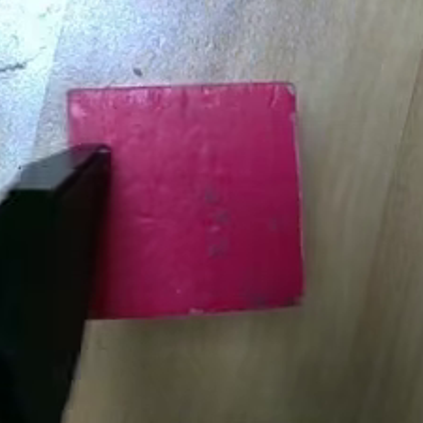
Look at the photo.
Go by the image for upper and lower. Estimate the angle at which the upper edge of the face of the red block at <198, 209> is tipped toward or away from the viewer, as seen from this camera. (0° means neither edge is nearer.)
3 degrees toward the viewer
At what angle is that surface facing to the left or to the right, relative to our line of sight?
3 degrees to the right
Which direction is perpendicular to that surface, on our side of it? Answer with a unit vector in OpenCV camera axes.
x=0.08, y=0.05, z=-1.00
